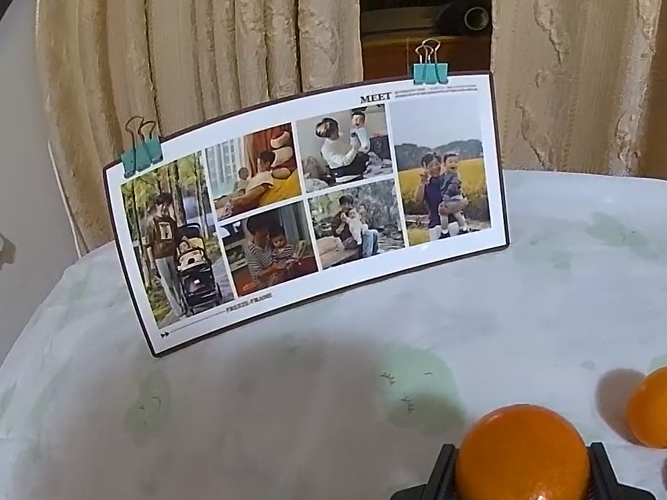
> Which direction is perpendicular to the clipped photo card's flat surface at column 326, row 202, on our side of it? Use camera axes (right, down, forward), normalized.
[0.08, 0.15, -0.98]
